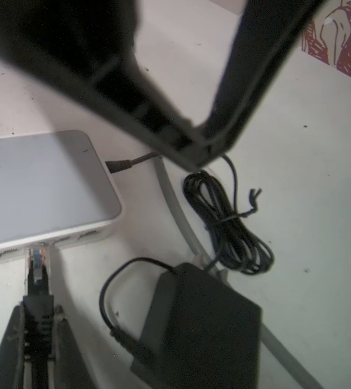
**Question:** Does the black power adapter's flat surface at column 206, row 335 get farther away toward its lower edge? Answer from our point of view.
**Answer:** Nope.

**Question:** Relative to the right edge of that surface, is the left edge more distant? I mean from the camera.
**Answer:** Nope.

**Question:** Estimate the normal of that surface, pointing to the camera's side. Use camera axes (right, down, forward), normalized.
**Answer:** x=0.49, y=-0.53, z=-0.69

